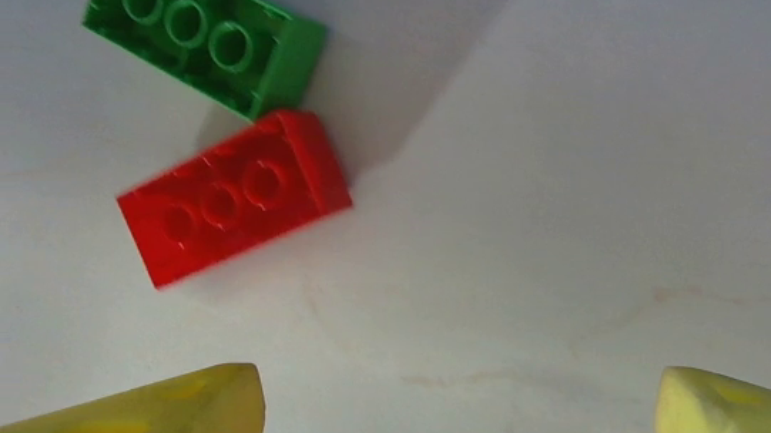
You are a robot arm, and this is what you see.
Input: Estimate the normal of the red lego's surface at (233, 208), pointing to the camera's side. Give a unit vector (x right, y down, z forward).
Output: (-0.36, 0.13, -0.92)
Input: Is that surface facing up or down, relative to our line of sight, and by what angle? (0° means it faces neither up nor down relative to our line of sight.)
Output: 8° down
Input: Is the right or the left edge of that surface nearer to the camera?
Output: the right edge
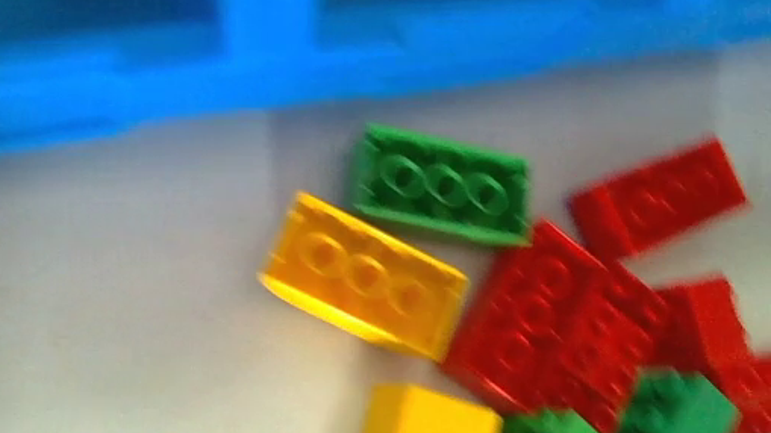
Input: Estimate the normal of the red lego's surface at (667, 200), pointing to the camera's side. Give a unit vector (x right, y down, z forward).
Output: (0.38, -0.28, -0.88)
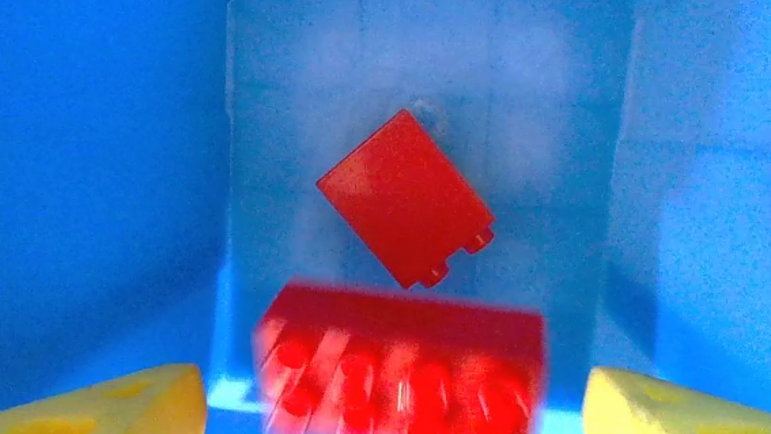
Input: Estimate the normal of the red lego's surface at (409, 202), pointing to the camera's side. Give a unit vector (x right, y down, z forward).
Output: (-0.10, 0.16, -0.98)
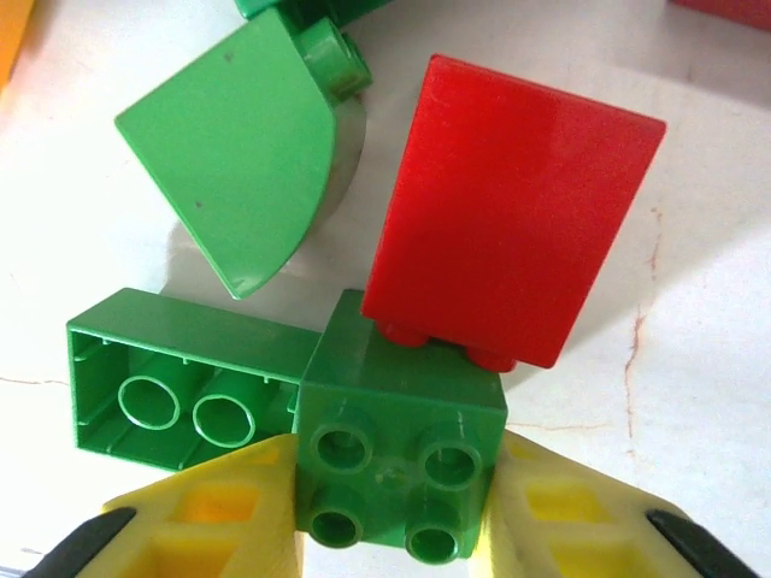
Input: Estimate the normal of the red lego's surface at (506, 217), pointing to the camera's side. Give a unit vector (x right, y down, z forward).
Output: (-0.12, 0.39, -0.91)
